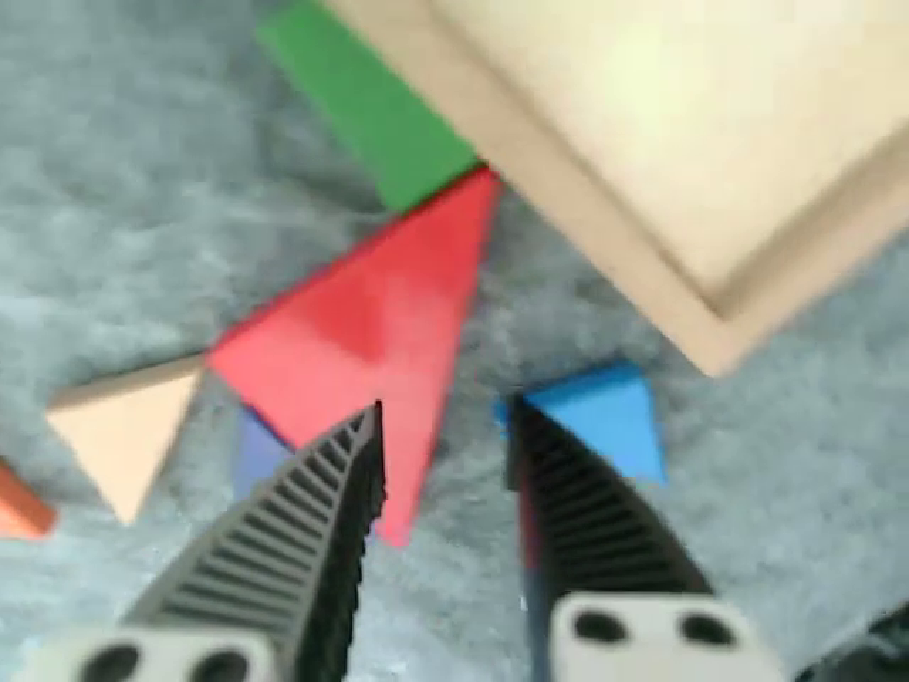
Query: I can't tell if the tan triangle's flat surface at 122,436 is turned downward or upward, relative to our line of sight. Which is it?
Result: Down.
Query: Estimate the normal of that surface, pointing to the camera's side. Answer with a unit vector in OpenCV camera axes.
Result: [0.11, 0.48, -0.87]
